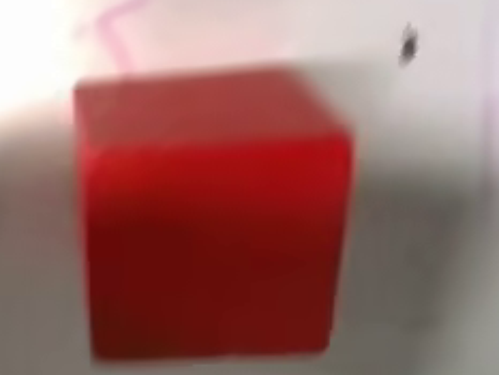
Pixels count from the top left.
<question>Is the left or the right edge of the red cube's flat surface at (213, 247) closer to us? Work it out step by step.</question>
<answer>Normal (right, down, forward): x=0.24, y=0.38, z=-0.89
Result: Left</answer>
